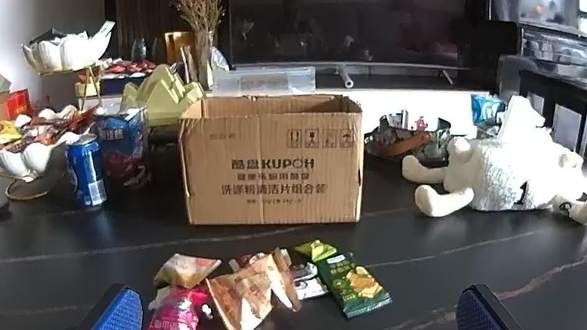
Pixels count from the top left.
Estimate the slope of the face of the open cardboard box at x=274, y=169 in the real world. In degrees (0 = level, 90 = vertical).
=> 89 degrees
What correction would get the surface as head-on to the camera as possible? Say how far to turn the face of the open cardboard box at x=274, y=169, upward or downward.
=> turn it up by 22 degrees
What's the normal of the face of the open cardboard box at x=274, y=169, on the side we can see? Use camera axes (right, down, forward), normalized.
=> (0.01, 0.36, -0.93)
